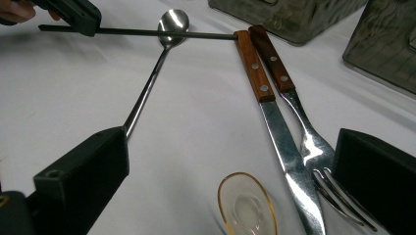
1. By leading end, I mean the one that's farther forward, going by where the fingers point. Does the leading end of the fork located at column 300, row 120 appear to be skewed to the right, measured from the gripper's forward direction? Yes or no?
no
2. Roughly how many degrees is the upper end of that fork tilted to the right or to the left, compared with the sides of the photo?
to the left by 25 degrees
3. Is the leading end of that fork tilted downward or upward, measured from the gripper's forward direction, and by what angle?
upward by 36 degrees
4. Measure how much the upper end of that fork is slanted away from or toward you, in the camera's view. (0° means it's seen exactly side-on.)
away from me by 36 degrees
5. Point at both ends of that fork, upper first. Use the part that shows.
column 256, row 23 and column 353, row 234
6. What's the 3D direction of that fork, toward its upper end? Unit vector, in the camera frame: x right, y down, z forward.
x=-0.12, y=-0.81, z=0.58
